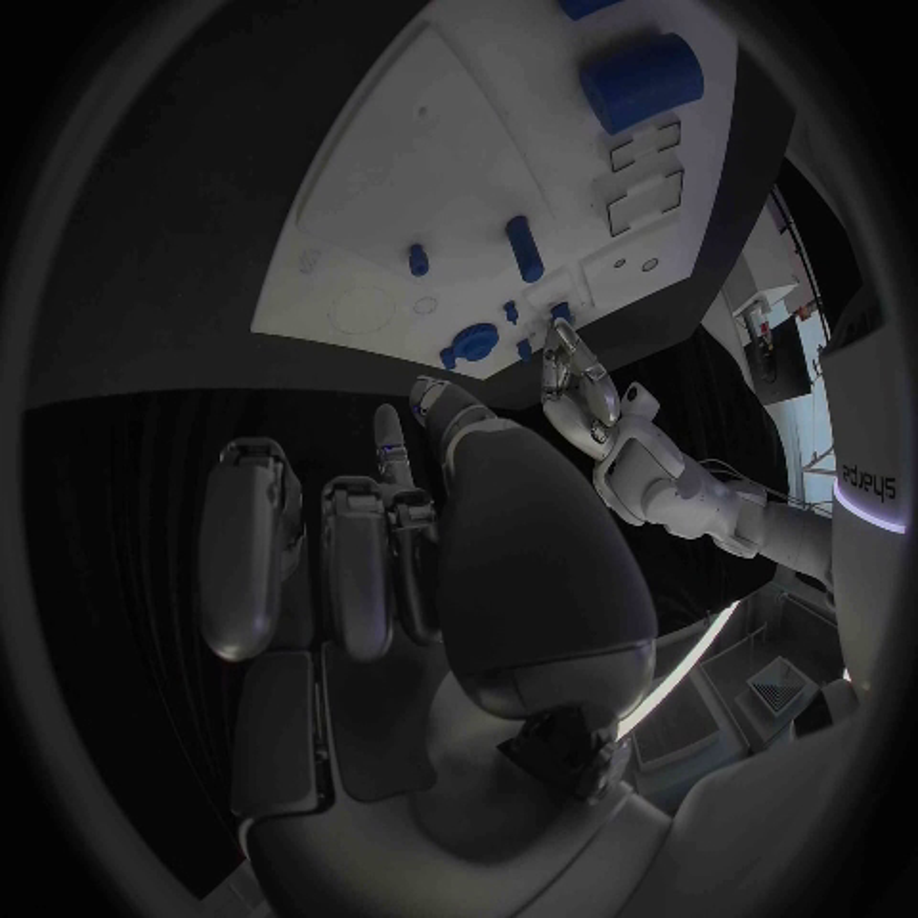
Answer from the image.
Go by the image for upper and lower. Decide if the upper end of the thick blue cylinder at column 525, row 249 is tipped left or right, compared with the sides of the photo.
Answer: left
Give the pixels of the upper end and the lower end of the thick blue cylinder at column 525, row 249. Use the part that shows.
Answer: column 513, row 218 and column 536, row 281
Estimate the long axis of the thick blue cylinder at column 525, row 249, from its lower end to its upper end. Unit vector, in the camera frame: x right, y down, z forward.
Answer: (-0.26, -0.97, 0.01)
